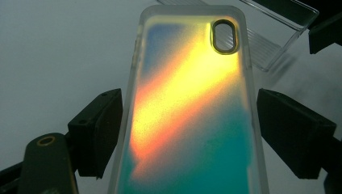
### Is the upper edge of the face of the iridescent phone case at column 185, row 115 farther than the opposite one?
yep

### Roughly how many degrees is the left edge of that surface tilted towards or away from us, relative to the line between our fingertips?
2° away from us

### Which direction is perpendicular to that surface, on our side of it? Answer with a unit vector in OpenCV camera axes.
[-0.03, -0.39, -0.92]

